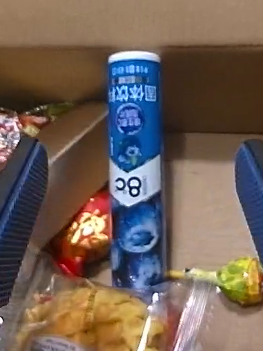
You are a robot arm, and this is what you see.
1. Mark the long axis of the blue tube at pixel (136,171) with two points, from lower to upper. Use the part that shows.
(141,291) and (132,51)
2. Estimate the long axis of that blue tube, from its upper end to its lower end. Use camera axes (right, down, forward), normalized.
(0.04, 1.00, 0.02)
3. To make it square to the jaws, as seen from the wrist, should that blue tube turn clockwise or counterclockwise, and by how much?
turn it clockwise by 3°
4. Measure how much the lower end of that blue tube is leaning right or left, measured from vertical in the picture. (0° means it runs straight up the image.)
right by 2°
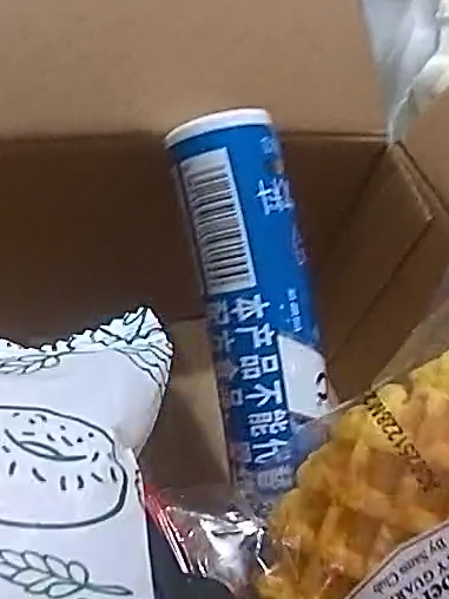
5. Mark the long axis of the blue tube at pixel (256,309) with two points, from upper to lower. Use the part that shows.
(220,112) and (276,508)
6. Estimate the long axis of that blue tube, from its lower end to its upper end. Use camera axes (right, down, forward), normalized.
(-0.15, -0.99, 0.03)
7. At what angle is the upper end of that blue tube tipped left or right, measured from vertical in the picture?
left by 8°
